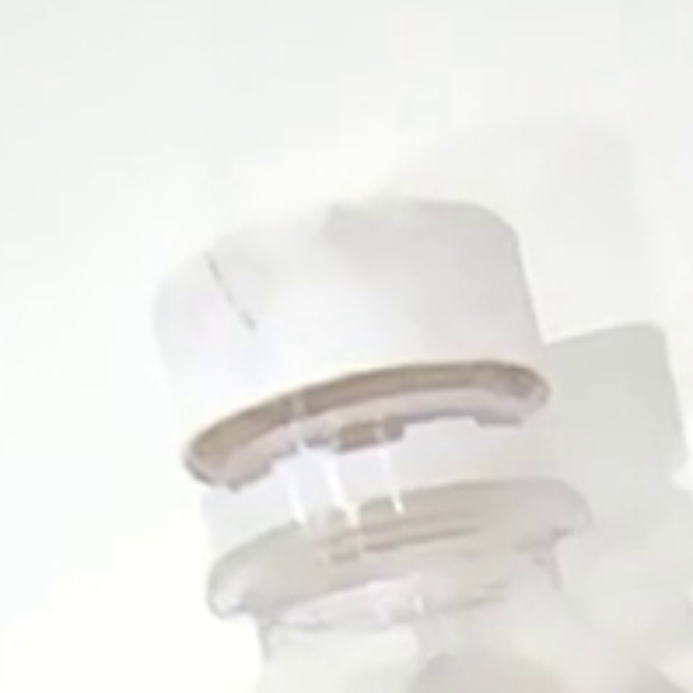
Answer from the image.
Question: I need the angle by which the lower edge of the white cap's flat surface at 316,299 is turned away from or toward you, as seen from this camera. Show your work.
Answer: Normal (right, down, forward): (-0.37, -0.28, -0.89)
Result: 18° toward me

